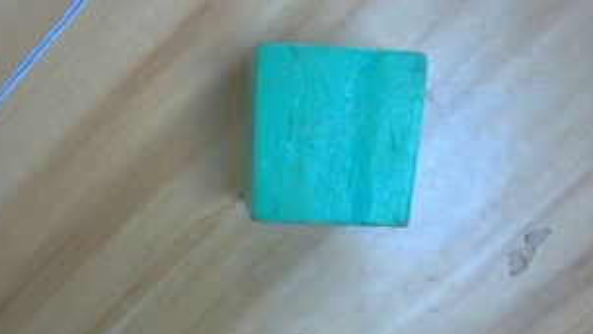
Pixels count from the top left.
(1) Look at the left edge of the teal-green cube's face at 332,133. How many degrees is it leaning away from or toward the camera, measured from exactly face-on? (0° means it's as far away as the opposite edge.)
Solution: toward by 9°
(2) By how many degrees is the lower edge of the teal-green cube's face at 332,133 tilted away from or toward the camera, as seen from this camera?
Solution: away by 3°
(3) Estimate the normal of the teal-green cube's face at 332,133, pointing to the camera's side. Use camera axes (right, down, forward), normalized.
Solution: x=0.11, y=0.09, z=-0.99
